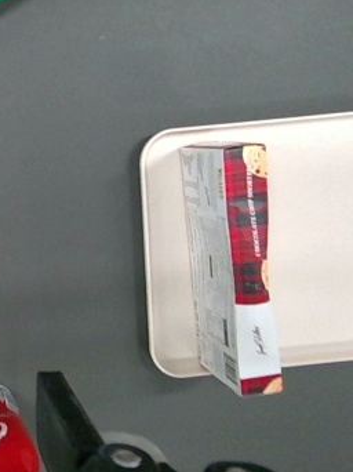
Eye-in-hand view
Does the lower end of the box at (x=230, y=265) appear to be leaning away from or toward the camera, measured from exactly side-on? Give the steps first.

Ends: lower (x=240, y=395); upper (x=220, y=142)
Axis, upper to lower (right, down, forward): (0.07, 0.98, 0.20)
Result: away from the camera

